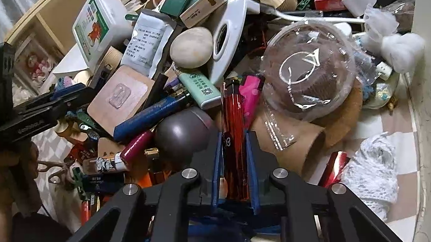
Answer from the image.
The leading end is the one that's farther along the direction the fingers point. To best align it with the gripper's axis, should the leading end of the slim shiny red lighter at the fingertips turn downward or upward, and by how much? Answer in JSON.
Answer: {"turn": "down", "degrees": 46}
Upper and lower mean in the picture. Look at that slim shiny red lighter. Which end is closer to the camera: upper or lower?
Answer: lower
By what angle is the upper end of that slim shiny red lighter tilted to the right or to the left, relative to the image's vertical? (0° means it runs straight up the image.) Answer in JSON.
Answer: {"direction": "left", "degrees": 4}
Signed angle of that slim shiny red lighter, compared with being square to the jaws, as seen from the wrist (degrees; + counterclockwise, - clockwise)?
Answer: 5
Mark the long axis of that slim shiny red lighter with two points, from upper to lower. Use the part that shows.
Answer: [230, 79] and [237, 201]
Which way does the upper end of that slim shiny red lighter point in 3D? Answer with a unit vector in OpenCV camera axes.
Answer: (-0.02, -0.94, 0.34)
